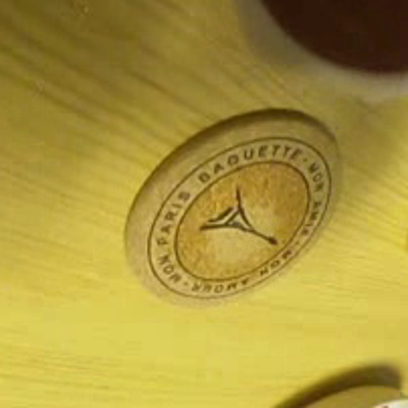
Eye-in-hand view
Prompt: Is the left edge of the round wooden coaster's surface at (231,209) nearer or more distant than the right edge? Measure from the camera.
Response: Nearer.

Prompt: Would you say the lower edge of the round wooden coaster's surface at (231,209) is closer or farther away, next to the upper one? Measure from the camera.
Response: Farther away.

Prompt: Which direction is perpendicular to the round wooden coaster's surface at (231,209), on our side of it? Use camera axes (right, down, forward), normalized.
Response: [0.49, 0.57, -0.66]

